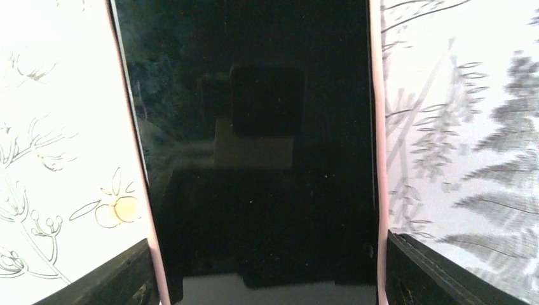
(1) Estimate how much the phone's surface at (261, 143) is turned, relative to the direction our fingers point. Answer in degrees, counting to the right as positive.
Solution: 6
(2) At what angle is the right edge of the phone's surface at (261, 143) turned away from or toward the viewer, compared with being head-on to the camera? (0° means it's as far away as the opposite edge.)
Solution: away by 2°
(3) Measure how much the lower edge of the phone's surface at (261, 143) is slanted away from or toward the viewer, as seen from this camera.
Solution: away by 6°
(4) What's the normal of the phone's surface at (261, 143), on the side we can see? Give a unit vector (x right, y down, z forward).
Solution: x=0.07, y=0.13, z=-0.99
